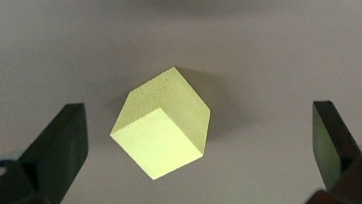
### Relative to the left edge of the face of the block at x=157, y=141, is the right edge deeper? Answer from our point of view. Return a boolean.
False

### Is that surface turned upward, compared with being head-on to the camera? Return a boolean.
False

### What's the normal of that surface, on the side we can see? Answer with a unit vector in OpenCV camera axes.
(-0.18, 0.63, -0.76)

